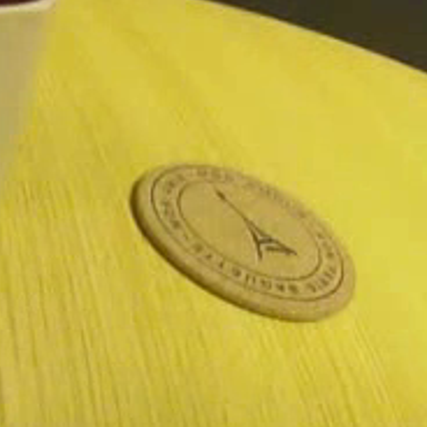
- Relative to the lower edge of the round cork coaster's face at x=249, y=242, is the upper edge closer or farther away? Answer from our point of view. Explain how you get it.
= Normal (right, down, forward): (0.43, -0.72, -0.54)
Result: Farther away.
